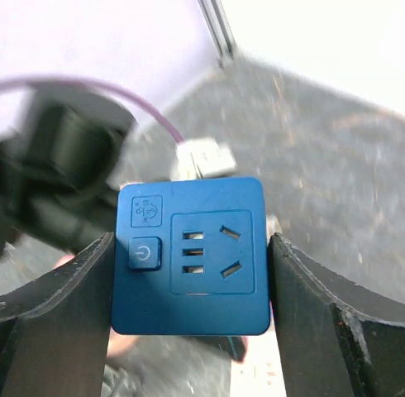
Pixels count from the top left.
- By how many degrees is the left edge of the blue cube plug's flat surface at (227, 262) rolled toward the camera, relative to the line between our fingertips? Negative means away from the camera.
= -7
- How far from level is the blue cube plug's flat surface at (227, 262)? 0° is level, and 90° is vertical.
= 25°
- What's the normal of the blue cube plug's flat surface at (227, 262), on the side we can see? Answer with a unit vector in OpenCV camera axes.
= (-0.11, -0.26, -0.96)
